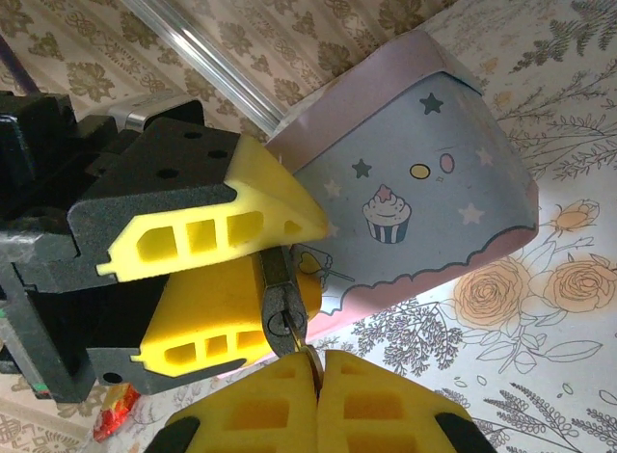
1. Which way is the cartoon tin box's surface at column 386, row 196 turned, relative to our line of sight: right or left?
Left.
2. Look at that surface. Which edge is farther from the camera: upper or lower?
Lower.
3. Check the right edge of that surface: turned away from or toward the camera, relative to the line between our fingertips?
Toward.
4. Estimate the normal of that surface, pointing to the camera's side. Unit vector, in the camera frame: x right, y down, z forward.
[-0.42, 0.27, -0.87]
